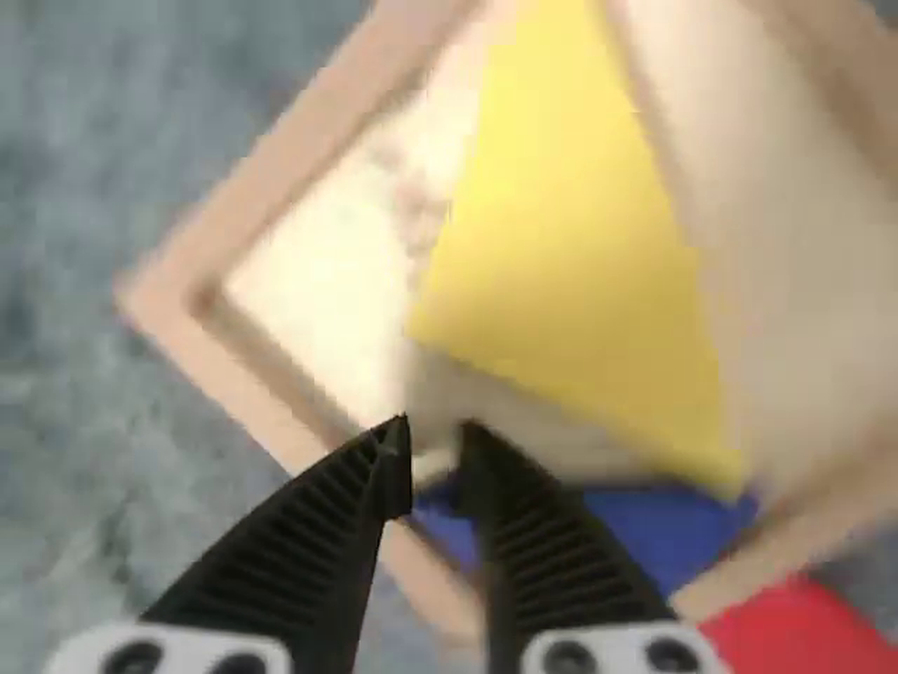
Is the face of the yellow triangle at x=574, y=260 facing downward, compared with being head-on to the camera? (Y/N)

Y

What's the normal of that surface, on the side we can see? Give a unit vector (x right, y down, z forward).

[-0.02, 0.32, -0.95]

